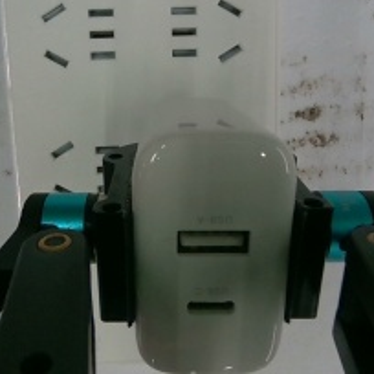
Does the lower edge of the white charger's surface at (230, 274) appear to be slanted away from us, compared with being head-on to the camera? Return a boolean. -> true
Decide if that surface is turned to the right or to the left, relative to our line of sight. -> right
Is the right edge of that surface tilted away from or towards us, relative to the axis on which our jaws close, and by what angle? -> 1 degree away
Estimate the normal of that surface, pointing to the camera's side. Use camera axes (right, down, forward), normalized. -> x=0.10, y=0.30, z=-0.95
